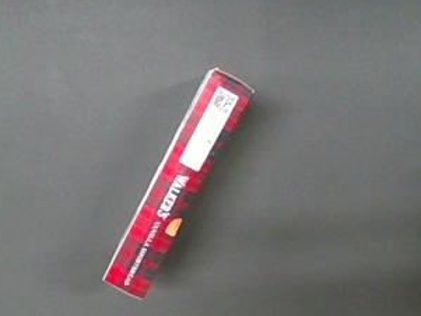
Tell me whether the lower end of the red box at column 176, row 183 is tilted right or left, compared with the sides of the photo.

left

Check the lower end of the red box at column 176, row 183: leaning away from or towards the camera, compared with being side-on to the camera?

away from the camera

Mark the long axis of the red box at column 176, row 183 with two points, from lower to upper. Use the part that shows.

column 118, row 289 and column 234, row 78

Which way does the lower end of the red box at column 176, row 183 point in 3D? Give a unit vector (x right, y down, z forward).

[-0.48, 0.86, 0.14]

